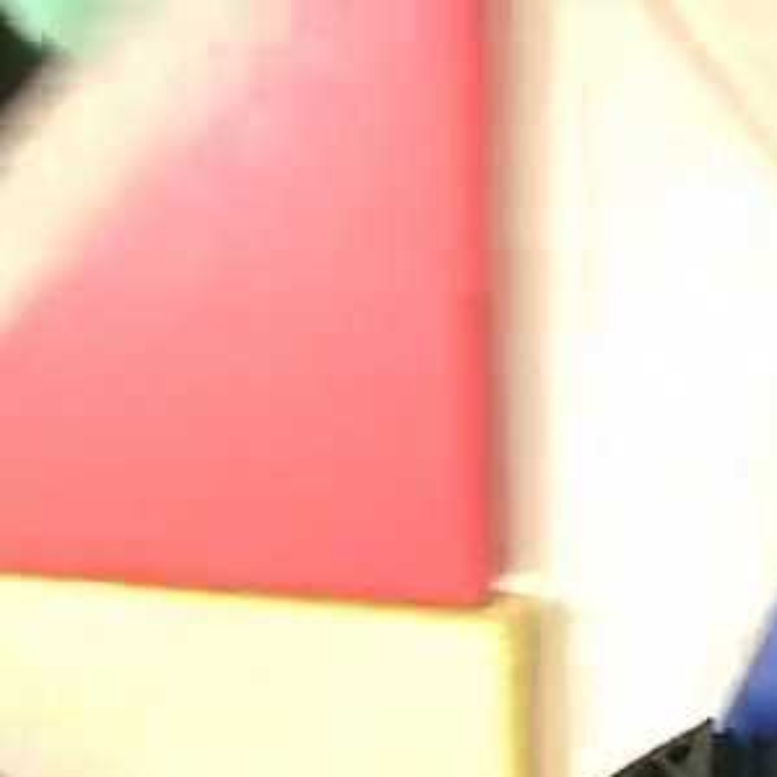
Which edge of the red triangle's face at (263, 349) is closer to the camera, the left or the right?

right

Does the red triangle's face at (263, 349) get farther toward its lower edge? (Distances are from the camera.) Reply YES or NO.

YES

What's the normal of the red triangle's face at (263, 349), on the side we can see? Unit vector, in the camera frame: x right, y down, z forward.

x=-0.30, y=0.27, z=-0.91

